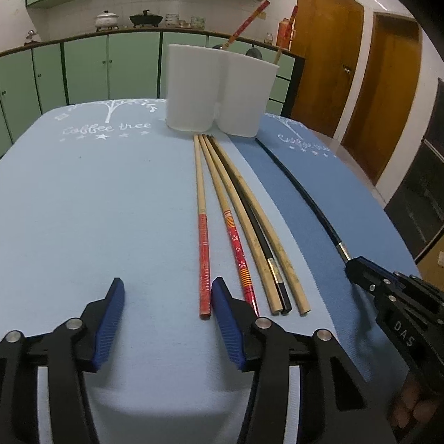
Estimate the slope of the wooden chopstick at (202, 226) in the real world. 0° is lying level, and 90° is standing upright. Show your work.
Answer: Ends: lower (204, 319); upper (195, 134)
Axis, upper to lower (right, down, forward): x=0.10, y=0.73, z=-0.68
Up: x=0.24, y=-0.67, z=-0.70
Result: 1°
